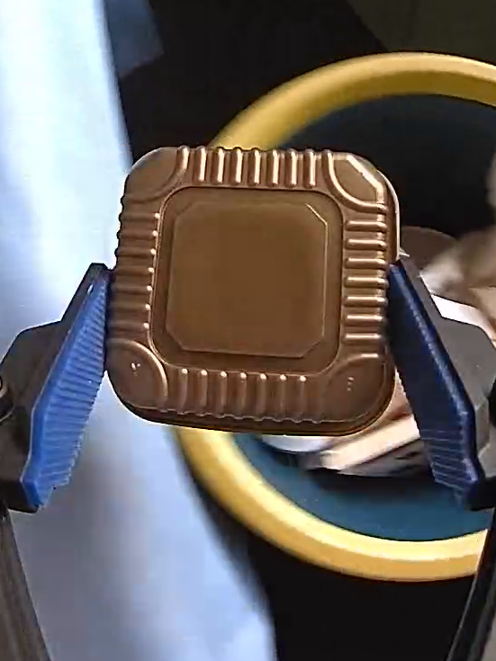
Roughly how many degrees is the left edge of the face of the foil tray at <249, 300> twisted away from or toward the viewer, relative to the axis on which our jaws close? away by 4°
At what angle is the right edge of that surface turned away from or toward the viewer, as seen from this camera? toward by 3°
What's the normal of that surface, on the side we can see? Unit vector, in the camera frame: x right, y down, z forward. [-0.05, -0.01, -1.00]
